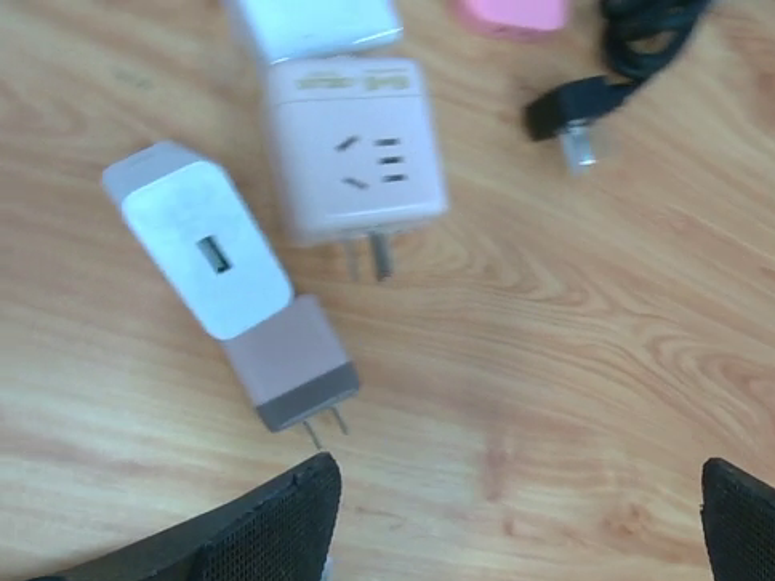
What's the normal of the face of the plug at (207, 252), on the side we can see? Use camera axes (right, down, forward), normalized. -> [0.36, 0.24, -0.90]
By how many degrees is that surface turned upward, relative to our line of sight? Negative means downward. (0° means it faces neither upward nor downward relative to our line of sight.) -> -11
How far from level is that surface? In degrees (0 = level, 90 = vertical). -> 20°
